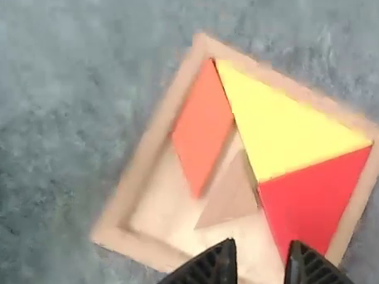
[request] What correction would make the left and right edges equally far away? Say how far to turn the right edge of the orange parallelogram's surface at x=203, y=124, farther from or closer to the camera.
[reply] turn it 2 deg farther from the camera
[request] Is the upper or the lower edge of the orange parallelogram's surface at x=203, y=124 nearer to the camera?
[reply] the lower edge
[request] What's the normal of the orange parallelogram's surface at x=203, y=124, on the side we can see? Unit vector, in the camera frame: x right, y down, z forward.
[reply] [-0.08, -0.24, -0.97]
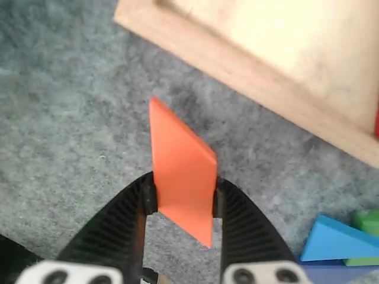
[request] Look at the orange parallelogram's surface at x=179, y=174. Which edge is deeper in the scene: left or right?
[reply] the left edge
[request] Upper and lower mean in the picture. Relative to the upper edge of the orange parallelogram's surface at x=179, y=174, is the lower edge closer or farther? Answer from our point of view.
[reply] farther
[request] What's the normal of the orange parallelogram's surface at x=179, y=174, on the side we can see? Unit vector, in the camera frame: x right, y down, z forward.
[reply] [-0.20, 0.55, -0.81]
